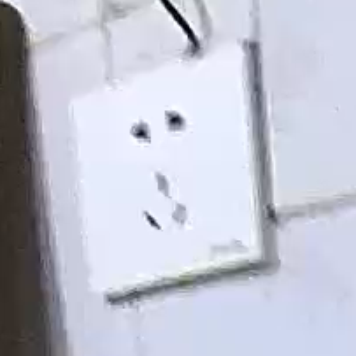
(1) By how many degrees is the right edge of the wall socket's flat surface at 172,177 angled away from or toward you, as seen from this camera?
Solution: 40 degrees toward
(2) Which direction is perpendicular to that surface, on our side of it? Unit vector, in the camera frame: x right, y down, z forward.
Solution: [-0.64, -0.06, -0.77]
